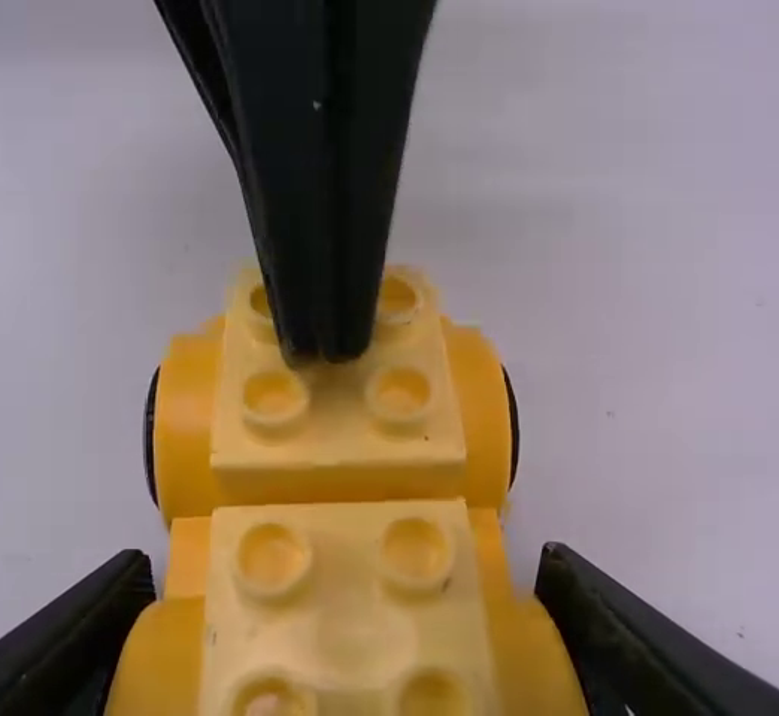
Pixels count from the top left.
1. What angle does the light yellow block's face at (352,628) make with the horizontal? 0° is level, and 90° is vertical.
3 deg
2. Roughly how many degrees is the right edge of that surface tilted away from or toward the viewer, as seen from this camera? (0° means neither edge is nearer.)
away by 3 deg
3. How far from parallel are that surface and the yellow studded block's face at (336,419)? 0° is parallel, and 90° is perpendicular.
14 deg
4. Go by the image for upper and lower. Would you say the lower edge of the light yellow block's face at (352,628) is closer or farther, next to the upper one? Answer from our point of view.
closer
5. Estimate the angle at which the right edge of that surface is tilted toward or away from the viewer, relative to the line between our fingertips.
away by 3 deg
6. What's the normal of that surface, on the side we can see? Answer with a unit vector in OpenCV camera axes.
(0.10, -0.63, -0.77)
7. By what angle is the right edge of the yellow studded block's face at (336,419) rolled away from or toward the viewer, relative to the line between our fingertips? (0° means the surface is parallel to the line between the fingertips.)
away by 6 deg
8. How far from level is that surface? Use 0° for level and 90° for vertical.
12 deg
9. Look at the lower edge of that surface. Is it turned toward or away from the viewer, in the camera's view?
toward
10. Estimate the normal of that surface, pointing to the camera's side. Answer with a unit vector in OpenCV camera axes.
(0.16, -0.42, -0.89)
